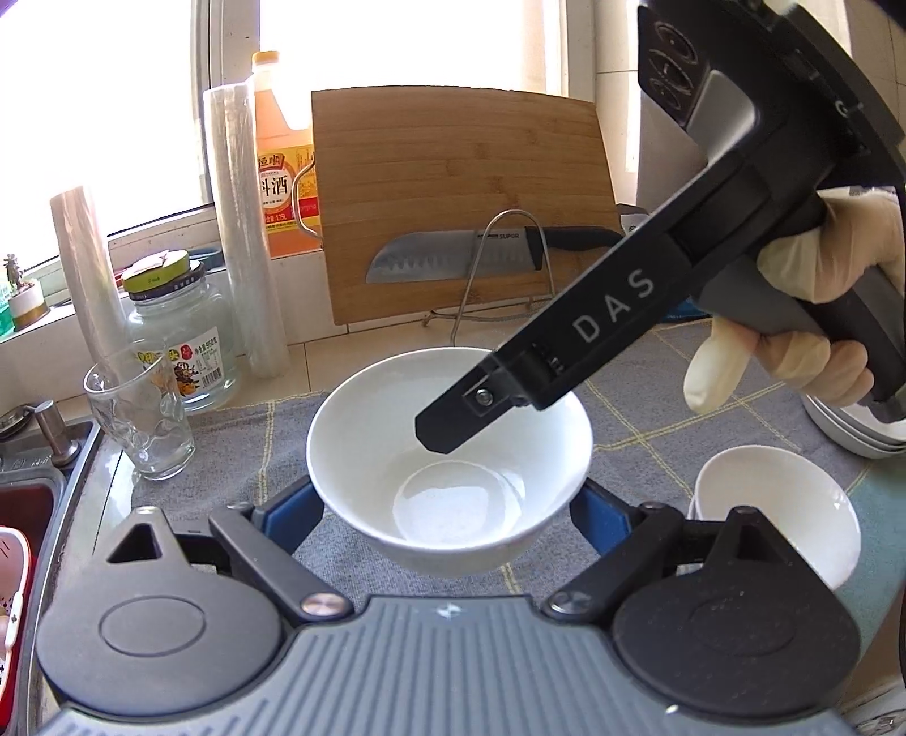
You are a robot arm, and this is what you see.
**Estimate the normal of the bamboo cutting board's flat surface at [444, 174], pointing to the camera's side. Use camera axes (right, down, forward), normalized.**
(0.32, 0.10, -0.94)

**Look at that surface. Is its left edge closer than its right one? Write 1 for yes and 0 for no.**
1

